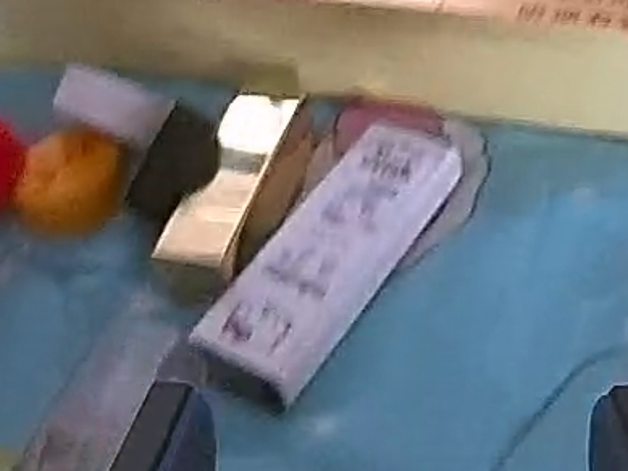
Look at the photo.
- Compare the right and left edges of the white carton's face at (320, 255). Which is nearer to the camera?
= Right
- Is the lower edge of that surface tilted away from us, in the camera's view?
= No
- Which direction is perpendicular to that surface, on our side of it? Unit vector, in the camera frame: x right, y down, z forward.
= (-0.16, -0.69, -0.71)
